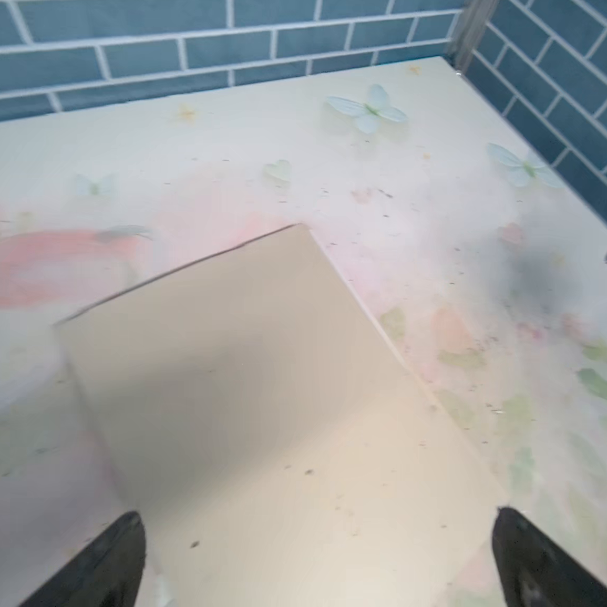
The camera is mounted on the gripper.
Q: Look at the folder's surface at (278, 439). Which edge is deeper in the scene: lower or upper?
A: the upper edge
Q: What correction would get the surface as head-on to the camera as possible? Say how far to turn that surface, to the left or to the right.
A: turn it to the left by 6°
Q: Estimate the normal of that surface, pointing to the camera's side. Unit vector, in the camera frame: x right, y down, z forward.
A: (0.16, -0.49, -0.85)
